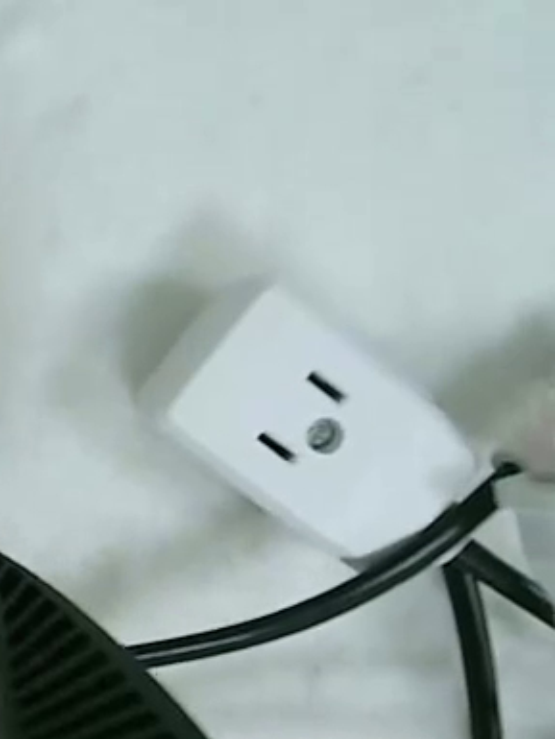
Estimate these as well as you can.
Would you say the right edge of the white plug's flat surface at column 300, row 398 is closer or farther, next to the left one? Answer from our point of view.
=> farther
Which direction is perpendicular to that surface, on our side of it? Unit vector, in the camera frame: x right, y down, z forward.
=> [0.39, -0.02, -0.92]
